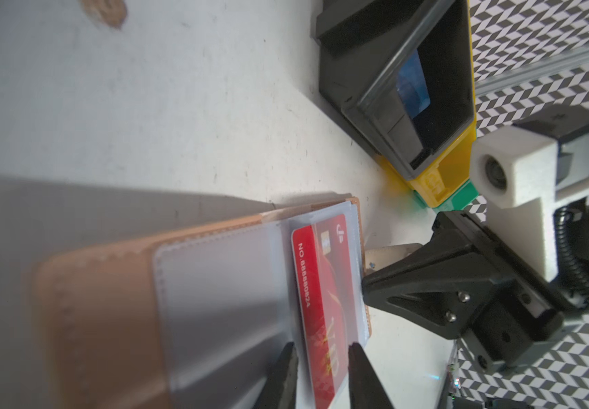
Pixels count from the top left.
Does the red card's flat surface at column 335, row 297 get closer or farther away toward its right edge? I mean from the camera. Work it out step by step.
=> Normal (right, down, forward): x=0.79, y=-0.07, z=-0.61
Result: Farther away
